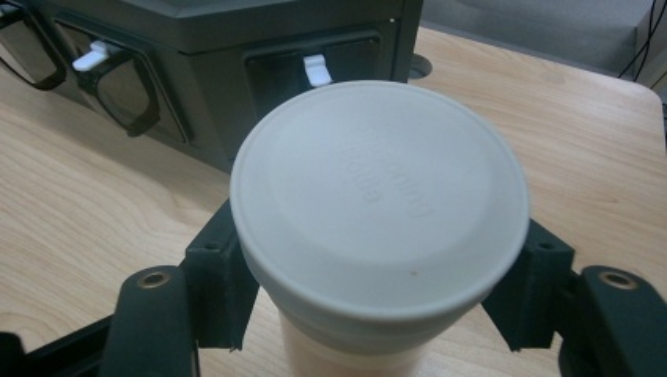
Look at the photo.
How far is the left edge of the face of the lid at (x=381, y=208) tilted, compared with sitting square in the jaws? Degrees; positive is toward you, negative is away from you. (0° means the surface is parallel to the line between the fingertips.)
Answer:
0
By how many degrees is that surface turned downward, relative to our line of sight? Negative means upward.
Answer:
-33
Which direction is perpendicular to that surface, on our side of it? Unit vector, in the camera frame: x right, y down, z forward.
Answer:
(0.00, -0.59, -0.81)
